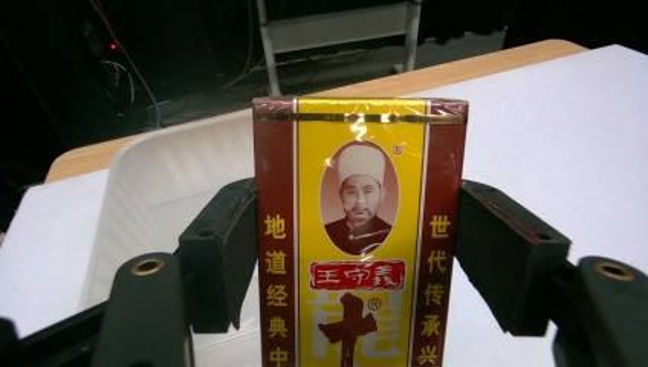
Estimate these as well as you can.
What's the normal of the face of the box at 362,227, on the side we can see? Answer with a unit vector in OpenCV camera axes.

x=0.03, y=0.24, z=-0.97

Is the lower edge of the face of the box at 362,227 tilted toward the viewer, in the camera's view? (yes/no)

No

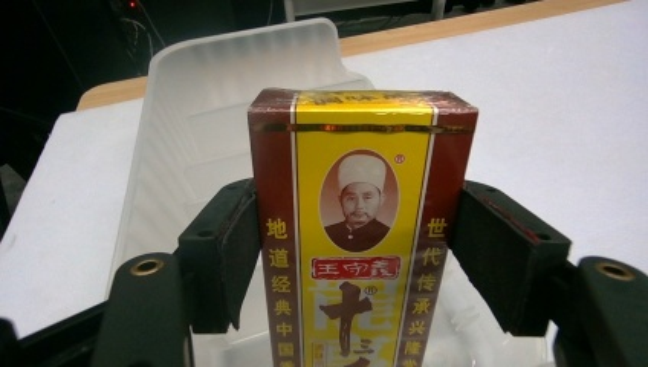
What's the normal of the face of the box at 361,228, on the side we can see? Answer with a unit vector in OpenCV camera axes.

x=0.01, y=0.41, z=-0.91

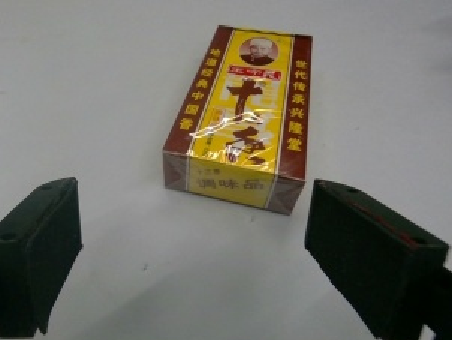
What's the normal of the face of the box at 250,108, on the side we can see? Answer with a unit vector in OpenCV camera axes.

x=0.12, y=-0.66, z=-0.75

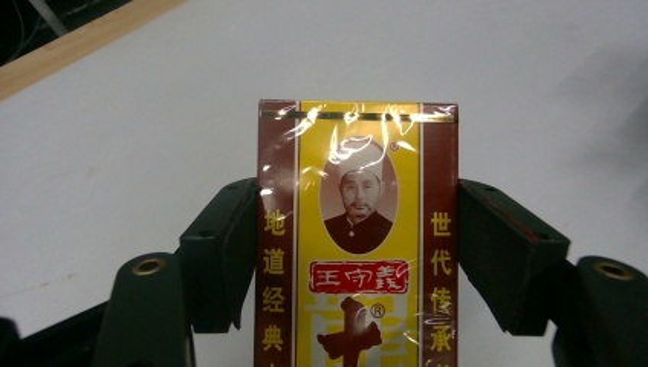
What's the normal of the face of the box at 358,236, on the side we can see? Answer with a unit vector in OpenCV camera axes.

x=0.00, y=-0.10, z=-0.99

